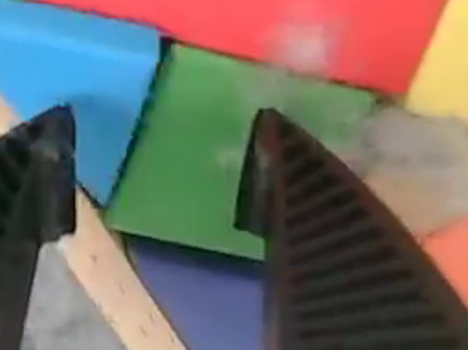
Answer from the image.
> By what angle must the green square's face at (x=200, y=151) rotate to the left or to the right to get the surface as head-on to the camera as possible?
turn it 6 degrees left
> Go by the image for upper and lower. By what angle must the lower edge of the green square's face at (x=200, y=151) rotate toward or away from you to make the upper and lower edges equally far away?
turn it 28 degrees toward me
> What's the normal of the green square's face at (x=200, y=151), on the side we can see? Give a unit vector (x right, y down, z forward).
(0.13, 0.50, -0.86)
